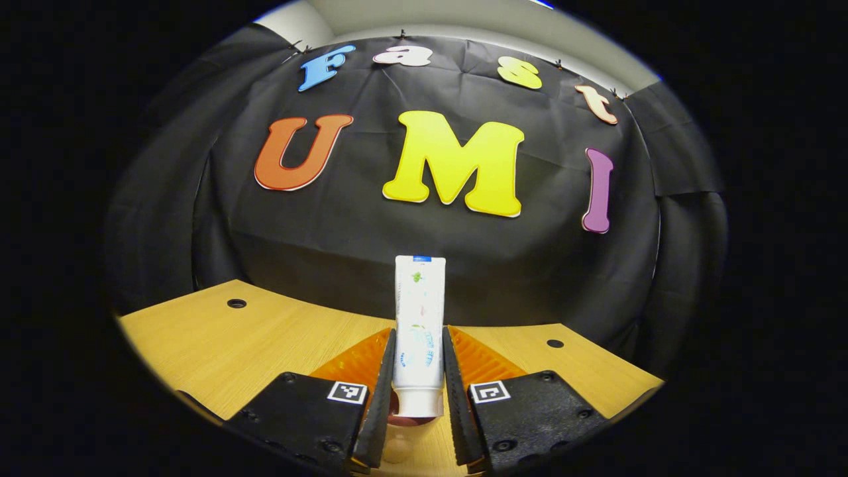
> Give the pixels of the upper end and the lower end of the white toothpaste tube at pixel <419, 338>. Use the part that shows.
<421, 256> and <417, 417>
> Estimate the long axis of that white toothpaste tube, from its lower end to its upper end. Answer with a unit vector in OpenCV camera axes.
[0.01, -0.85, 0.53]
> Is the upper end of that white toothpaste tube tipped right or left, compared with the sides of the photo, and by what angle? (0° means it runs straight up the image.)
1 degree right.
